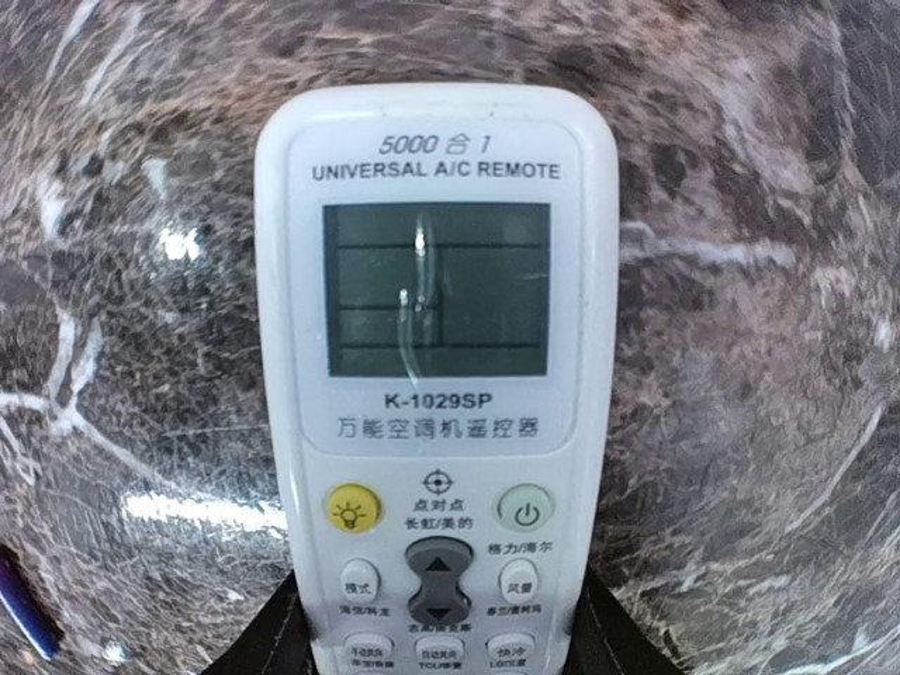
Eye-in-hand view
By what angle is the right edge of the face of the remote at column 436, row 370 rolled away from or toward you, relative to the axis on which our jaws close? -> 0 deg
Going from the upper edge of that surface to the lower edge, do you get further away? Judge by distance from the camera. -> yes
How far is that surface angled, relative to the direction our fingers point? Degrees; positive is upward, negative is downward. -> 13
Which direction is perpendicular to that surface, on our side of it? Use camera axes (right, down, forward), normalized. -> (0.02, 0.21, -0.98)
